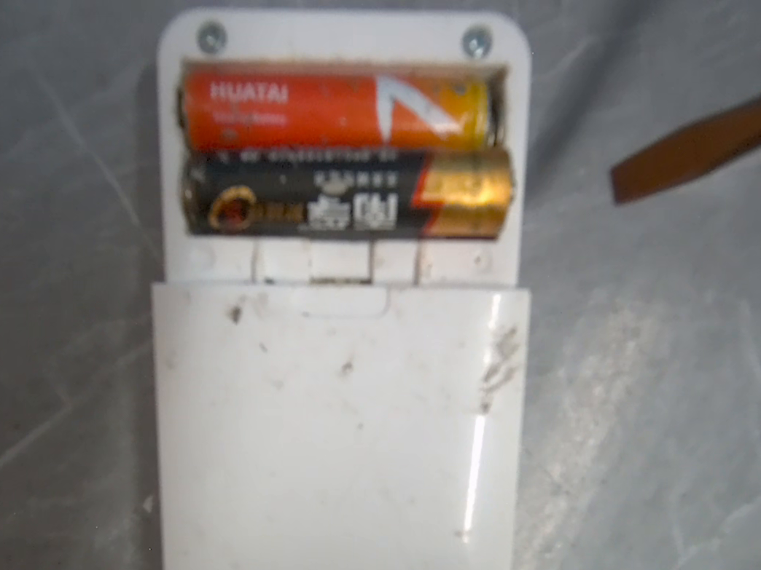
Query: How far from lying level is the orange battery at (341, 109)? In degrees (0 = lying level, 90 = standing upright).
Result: 2°.
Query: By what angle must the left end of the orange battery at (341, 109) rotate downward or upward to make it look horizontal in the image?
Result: Turn it 2° down.
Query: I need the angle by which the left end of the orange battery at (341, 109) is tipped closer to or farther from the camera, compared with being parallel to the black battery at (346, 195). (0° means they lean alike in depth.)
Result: 2° closer.
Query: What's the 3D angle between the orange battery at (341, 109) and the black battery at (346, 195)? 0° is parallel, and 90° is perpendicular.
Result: 2°.
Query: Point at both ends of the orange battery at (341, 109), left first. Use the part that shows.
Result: (179, 103) and (503, 115)
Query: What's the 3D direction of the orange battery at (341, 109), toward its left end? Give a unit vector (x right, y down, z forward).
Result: x=-0.99, y=-0.04, z=-0.10
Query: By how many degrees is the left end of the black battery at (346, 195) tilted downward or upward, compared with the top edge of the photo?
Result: 1° up.
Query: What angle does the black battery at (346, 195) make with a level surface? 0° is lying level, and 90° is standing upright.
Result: 1°.
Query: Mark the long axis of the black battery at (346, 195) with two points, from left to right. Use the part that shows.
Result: (182, 193) and (512, 197)
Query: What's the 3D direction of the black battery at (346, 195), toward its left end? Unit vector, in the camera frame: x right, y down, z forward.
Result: x=-1.00, y=-0.03, z=-0.06
